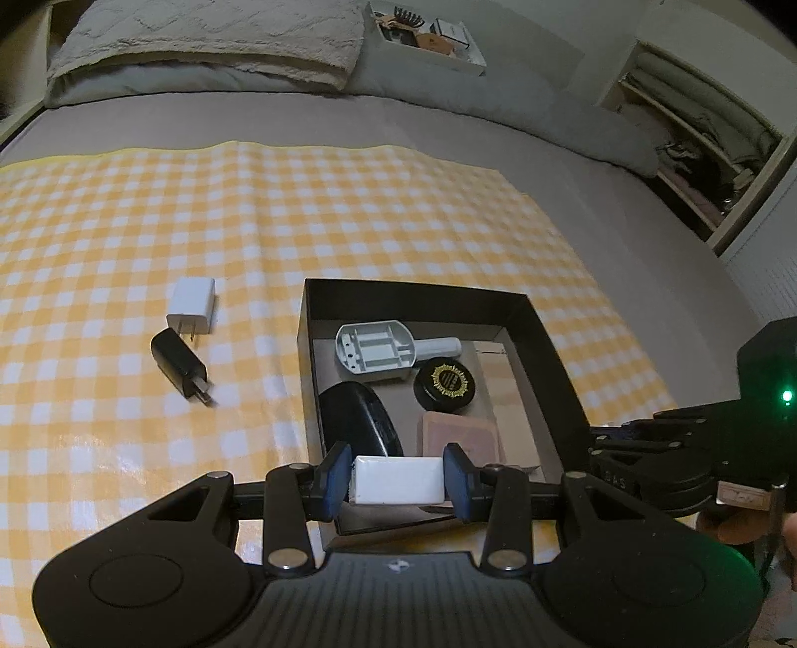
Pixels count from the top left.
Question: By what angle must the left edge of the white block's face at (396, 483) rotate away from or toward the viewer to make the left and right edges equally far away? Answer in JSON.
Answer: {"turn": "away", "degrees": 4}

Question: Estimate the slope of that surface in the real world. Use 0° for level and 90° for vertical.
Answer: 21 deg

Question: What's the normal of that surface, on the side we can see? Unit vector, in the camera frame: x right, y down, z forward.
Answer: (0.08, -0.38, -0.92)

